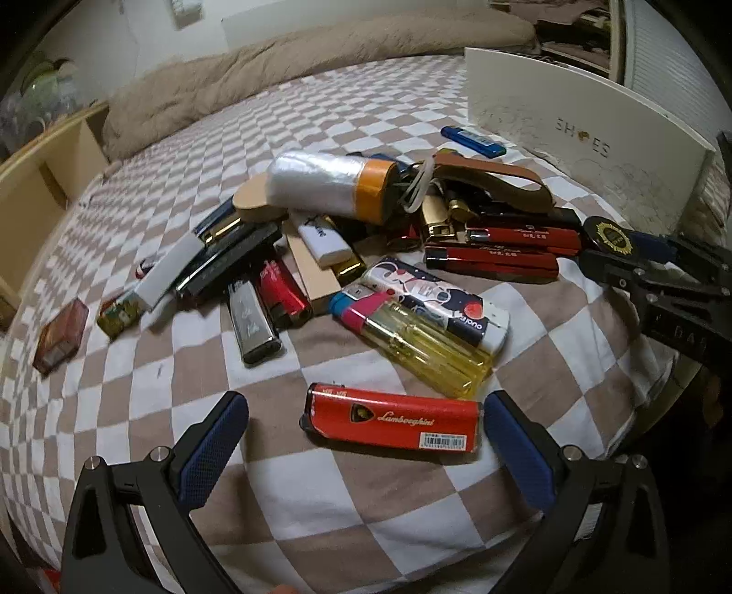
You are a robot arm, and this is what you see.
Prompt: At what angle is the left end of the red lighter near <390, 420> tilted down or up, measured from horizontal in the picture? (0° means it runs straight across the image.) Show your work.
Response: Ends: left <303, 404>; right <478, 429>
Result: 8 degrees up.

